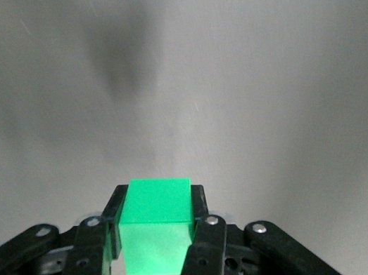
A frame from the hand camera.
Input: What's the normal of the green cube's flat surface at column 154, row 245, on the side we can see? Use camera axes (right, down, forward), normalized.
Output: (0.05, 0.41, -0.91)
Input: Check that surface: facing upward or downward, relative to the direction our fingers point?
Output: Downward.
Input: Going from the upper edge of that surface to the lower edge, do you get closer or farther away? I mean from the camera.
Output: Farther away.
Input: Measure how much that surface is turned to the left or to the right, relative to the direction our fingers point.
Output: To the right by 1°.
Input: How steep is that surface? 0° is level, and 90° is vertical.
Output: 10°.
